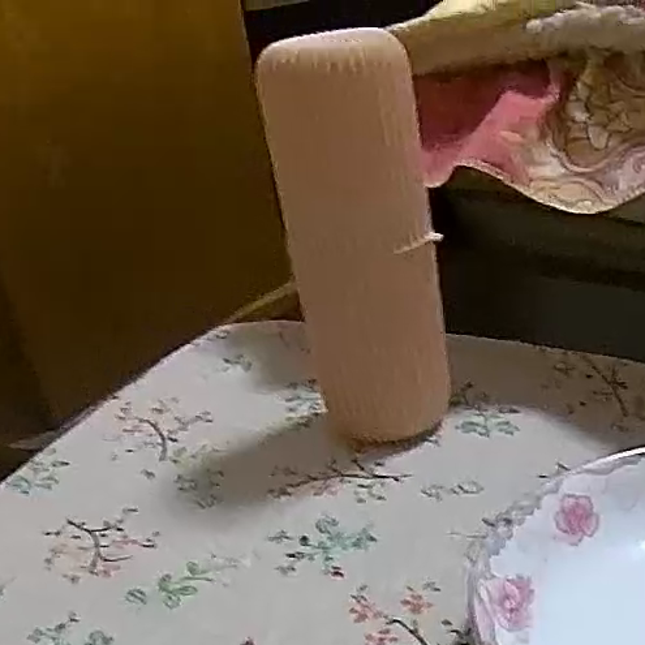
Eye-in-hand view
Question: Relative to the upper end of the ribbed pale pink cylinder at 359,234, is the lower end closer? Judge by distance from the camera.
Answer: No.

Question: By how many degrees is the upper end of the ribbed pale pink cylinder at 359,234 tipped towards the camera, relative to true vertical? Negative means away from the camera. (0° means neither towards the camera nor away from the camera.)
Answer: 1

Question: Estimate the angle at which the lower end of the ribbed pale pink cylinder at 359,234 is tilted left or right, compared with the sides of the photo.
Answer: 9 degrees right.

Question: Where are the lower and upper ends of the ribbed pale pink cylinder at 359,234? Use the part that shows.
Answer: 389,440 and 327,32

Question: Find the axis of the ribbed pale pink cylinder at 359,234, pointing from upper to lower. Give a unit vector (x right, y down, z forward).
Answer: x=0.16, y=0.91, z=0.39

